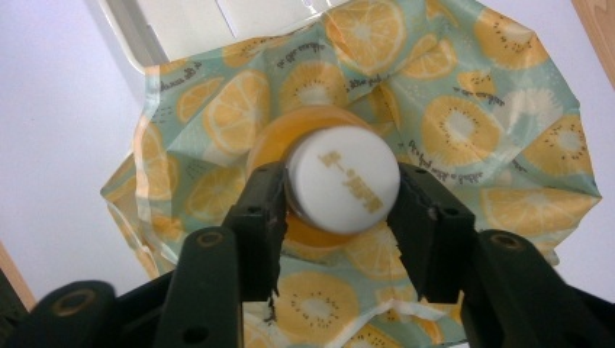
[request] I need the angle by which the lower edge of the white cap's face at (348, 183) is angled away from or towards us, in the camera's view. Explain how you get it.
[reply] Normal (right, down, forward): x=0.12, y=-0.03, z=-0.99
Result: 0 degrees
